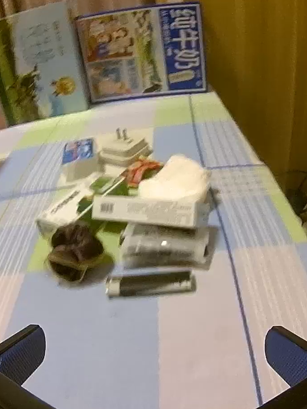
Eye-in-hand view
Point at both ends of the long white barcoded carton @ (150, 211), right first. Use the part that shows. (209, 218) and (92, 206)
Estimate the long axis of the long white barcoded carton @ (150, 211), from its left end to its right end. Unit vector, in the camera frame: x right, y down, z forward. x=0.87, y=0.08, z=-0.48
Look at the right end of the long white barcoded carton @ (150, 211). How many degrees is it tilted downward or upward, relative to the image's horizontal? 6 degrees down
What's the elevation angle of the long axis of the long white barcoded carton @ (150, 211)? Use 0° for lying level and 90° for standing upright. 6 degrees
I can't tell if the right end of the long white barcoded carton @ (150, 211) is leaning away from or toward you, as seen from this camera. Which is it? toward
